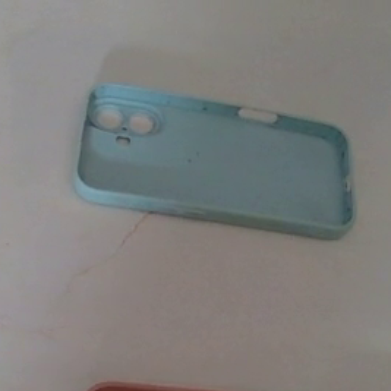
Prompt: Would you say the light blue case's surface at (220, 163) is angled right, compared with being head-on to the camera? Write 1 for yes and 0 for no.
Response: 1

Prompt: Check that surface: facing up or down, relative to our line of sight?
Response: Up.

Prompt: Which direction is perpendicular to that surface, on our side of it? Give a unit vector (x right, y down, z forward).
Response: (0.24, -0.61, -0.75)

